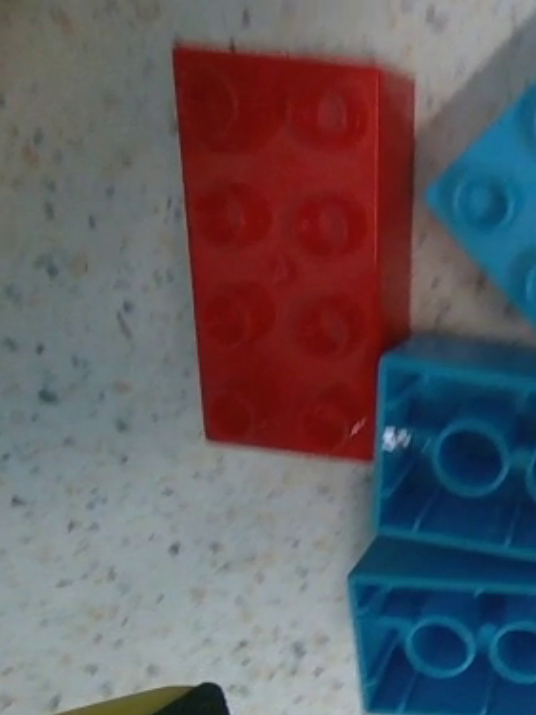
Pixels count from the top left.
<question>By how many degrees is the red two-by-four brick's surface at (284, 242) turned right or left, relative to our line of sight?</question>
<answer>26° left</answer>
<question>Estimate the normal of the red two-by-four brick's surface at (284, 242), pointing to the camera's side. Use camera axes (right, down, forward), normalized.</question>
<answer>(-0.45, 0.25, -0.86)</answer>
